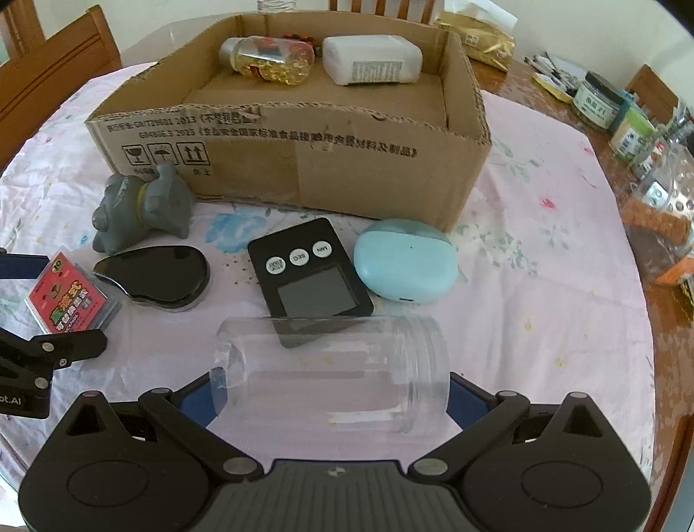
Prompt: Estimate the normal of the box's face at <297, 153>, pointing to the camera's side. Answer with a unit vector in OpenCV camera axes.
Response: (-0.17, 0.83, -0.54)

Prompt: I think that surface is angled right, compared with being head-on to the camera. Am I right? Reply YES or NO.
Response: NO

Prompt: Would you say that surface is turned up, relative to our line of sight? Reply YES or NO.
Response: NO

